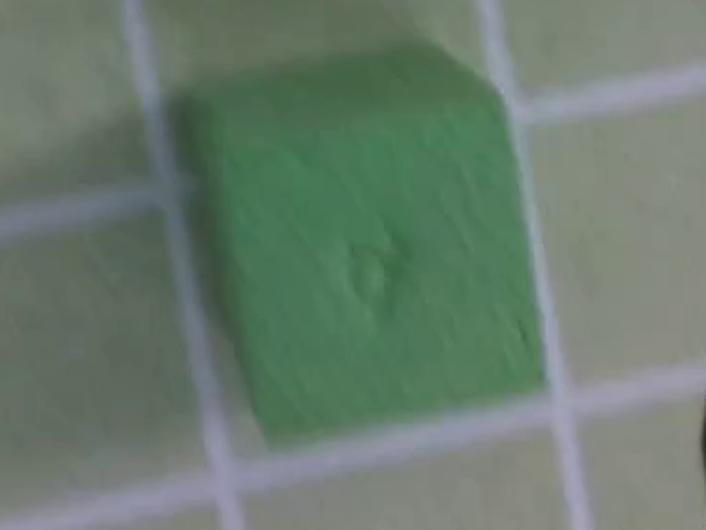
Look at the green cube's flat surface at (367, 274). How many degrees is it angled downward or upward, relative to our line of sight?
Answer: 17 degrees downward.
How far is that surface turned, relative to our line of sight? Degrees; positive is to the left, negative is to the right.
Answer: -12
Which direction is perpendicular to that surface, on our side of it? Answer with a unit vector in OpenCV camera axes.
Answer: [0.20, 0.28, -0.94]
